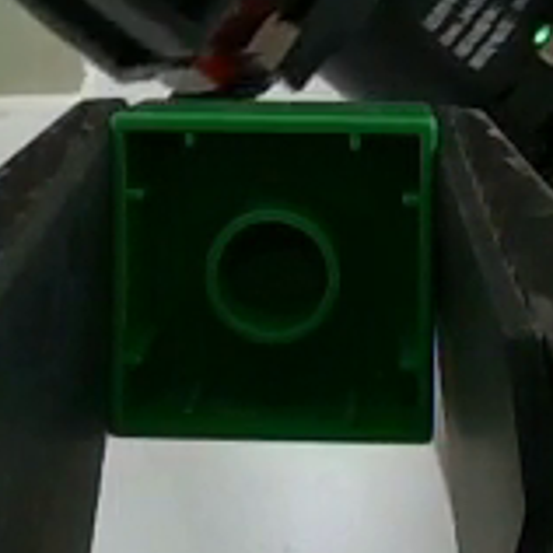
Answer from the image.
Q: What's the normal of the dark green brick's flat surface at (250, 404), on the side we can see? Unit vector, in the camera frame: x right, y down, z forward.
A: x=-0.08, y=0.06, z=-1.00
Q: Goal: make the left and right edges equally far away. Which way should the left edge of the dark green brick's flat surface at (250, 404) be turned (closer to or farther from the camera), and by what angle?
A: Turn it closer to the camera by 5°.
